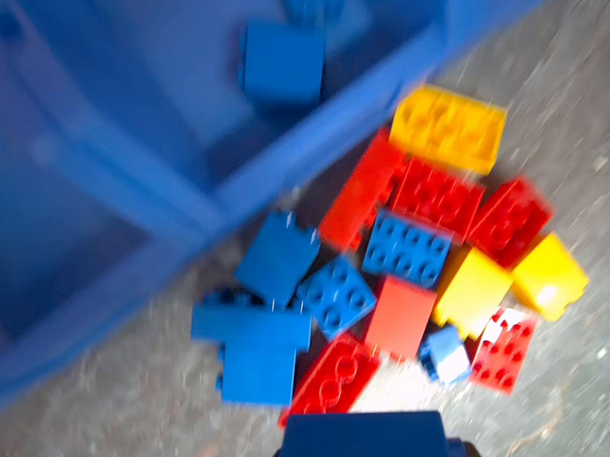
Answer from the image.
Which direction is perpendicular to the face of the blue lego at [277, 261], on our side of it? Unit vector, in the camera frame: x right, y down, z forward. (-0.09, -0.02, -1.00)
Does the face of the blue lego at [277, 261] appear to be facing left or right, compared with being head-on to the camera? Left
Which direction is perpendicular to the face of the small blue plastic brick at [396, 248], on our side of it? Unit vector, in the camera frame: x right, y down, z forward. (-0.08, -0.01, -1.00)
